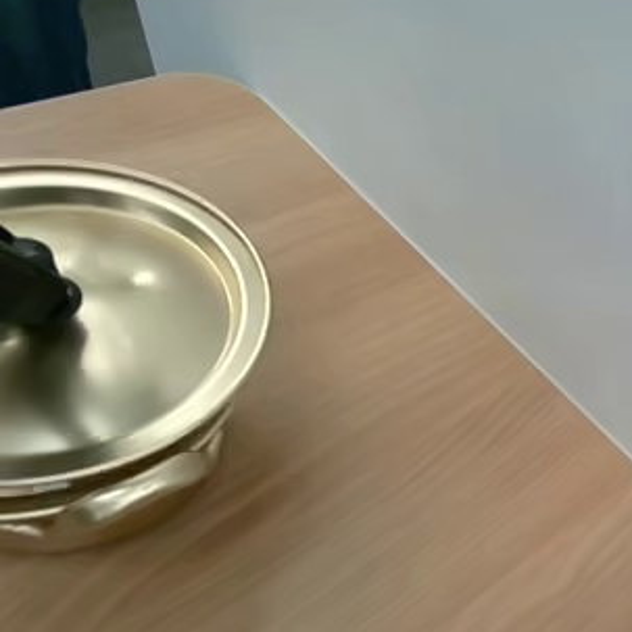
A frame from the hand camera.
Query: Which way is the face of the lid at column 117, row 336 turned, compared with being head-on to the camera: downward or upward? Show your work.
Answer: Normal (right, down, forward): (-0.03, -0.67, -0.74)
Result: Upward.
